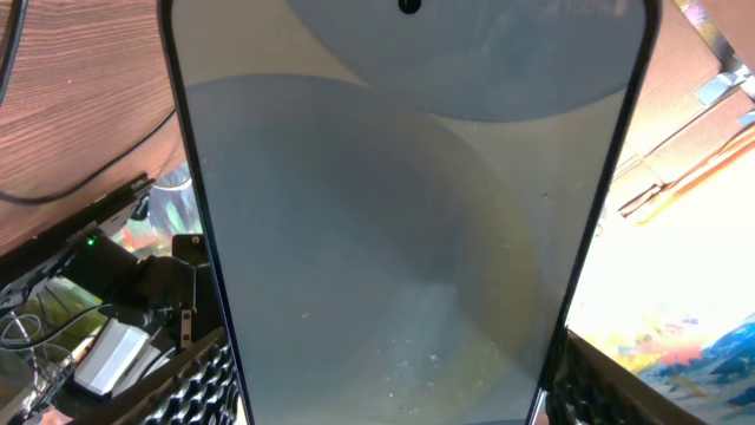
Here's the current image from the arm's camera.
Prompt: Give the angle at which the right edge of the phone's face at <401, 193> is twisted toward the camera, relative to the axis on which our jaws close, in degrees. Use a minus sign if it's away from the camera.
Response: 1

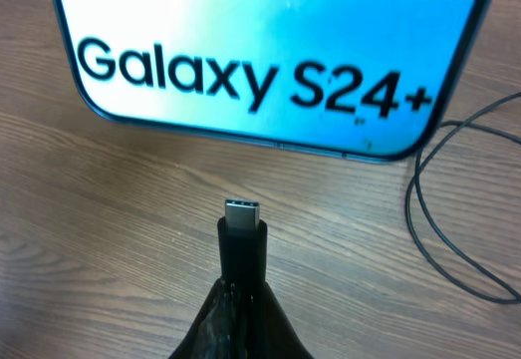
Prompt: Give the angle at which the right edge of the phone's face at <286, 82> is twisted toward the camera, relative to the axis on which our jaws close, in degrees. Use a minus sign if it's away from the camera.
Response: 6

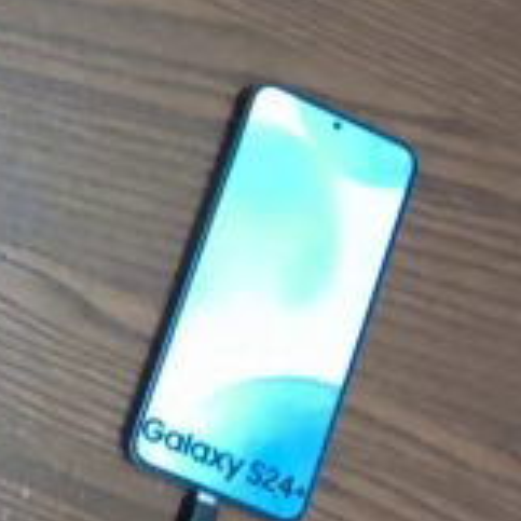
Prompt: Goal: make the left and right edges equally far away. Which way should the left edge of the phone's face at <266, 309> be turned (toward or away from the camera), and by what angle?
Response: turn it 35 degrees away from the camera

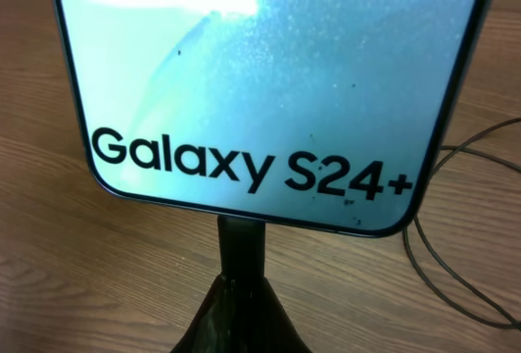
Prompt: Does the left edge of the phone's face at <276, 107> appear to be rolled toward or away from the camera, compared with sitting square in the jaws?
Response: away from the camera

